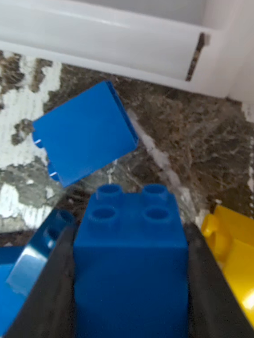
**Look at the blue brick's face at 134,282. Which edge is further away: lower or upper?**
the lower edge

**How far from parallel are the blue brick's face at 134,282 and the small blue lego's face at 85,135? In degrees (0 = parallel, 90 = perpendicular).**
7°

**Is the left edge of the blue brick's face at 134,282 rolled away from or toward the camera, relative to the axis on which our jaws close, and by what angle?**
away from the camera by 3°

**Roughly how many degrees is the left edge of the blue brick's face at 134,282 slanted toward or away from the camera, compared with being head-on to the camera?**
away from the camera by 1°

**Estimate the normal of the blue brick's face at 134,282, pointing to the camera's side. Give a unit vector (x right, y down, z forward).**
[-0.04, 0.19, -0.98]

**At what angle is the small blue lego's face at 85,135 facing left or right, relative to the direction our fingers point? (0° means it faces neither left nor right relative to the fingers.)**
left by 7°

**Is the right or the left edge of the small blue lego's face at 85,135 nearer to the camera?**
the right edge

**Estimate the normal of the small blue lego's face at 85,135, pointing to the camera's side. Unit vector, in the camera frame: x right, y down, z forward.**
[-0.10, 0.28, -0.95]

